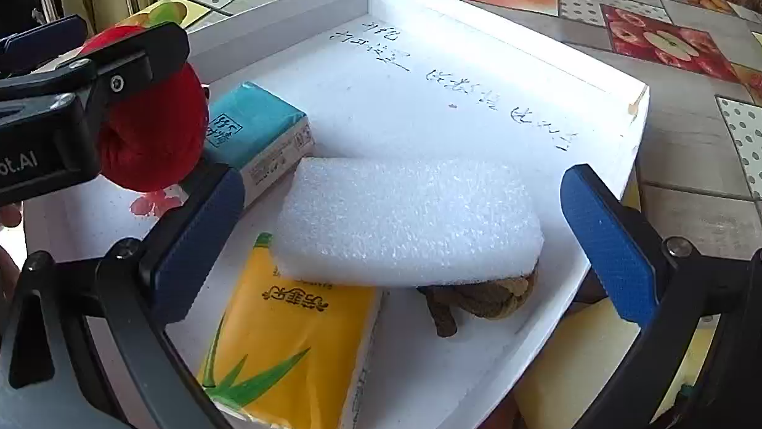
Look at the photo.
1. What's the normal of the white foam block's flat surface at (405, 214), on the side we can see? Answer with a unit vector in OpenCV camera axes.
x=0.01, y=-0.64, z=-0.77
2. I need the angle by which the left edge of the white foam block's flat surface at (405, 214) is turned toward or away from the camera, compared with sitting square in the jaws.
2 degrees toward the camera
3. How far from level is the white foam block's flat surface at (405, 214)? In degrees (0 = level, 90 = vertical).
7 degrees
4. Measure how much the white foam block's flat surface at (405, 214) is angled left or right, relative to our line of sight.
4 degrees right
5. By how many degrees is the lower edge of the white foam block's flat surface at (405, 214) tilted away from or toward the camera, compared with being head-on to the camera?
40 degrees toward the camera
